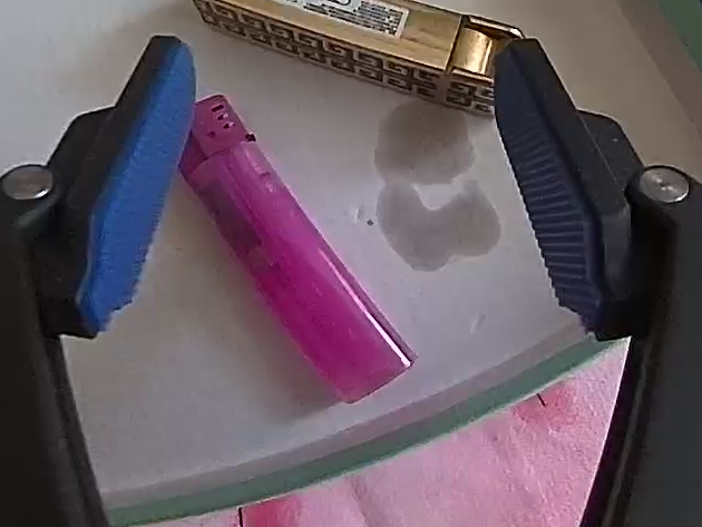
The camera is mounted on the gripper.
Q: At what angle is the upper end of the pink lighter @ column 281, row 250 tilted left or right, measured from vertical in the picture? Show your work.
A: Ends: upper column 186, row 109; lower column 385, row 384
Result: 36° left
